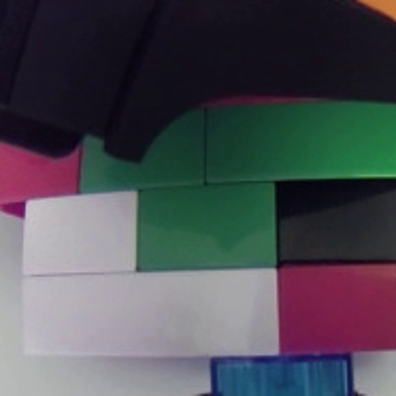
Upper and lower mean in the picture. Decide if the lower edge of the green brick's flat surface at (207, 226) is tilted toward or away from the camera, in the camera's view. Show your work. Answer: Normal (right, down, forward): (-0.21, -0.31, -0.93)
Result: toward
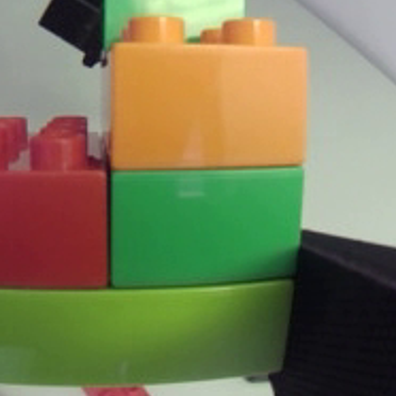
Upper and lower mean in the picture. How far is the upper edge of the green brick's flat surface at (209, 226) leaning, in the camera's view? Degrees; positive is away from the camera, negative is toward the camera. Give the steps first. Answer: Normal (right, down, forward): (0.24, 0.22, -0.95)
Result: -17
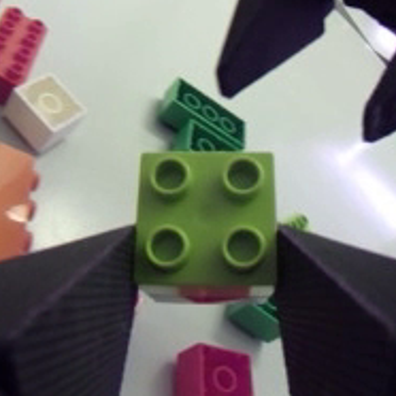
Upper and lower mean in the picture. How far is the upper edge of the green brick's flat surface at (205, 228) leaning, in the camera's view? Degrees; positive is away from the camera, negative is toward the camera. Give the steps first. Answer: Normal (right, down, forward): (-0.07, -0.37, -0.93)
Result: 18
